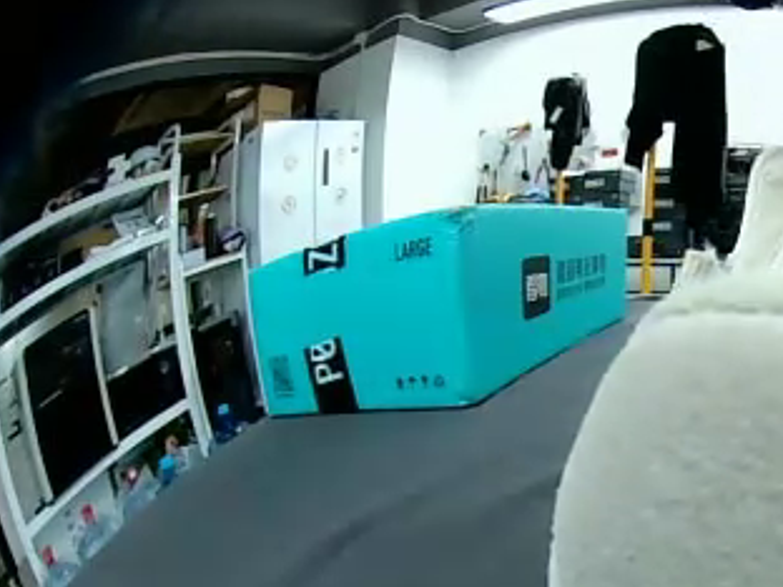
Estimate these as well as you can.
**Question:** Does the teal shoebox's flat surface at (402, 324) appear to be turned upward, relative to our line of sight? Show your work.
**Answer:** Normal (right, down, forward): [-0.64, 0.16, -0.75]
Result: No

